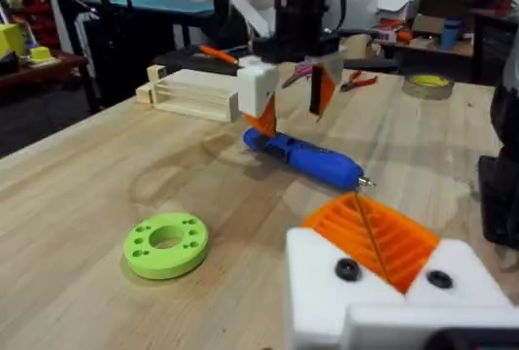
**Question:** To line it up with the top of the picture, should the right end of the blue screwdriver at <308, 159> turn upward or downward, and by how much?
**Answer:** Turn it upward by 22°

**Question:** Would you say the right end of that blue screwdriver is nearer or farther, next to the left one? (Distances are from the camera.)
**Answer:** Nearer

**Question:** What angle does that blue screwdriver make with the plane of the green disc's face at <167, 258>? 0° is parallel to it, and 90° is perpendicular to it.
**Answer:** 2°

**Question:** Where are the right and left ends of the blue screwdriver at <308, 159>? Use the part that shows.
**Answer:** <374, 185> and <244, 133>

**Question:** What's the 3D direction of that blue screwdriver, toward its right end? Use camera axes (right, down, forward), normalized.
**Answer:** x=0.73, y=0.34, z=-0.60

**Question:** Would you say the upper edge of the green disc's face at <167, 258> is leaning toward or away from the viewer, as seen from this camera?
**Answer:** Away from the viewer

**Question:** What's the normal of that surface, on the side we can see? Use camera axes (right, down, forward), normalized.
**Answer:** x=-0.01, y=-0.84, z=-0.55

